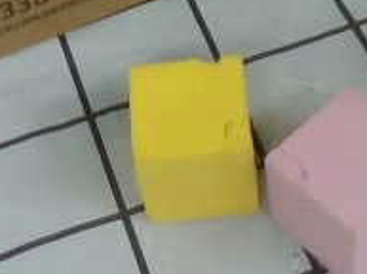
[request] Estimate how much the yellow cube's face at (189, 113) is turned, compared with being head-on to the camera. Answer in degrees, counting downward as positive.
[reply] -34
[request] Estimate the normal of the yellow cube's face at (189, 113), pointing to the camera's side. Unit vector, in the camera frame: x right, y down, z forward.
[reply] x=-0.11, y=-0.54, z=-0.84
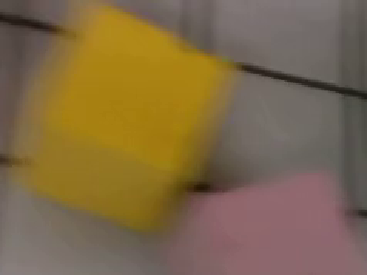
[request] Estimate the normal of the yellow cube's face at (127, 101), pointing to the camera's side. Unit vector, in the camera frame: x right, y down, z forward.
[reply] x=0.19, y=-0.49, z=-0.85
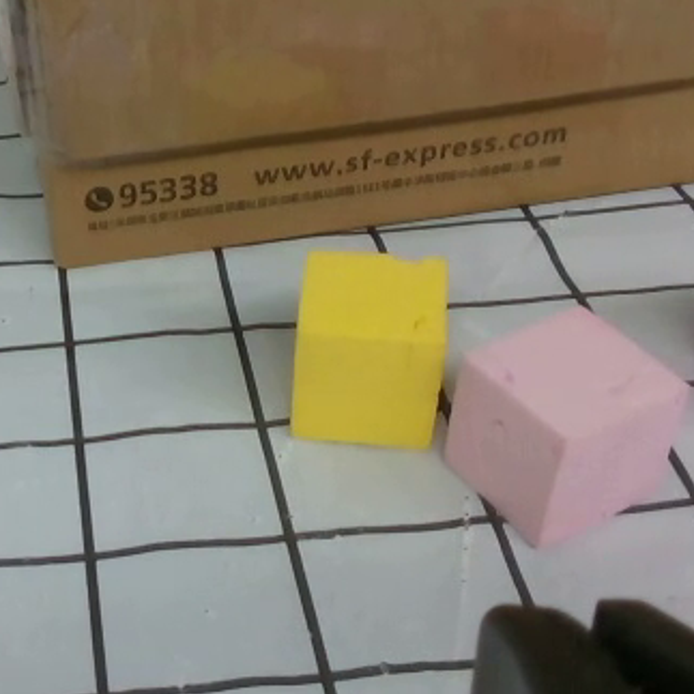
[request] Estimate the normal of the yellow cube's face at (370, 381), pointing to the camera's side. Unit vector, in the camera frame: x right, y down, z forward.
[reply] x=-0.06, y=0.61, z=-0.79
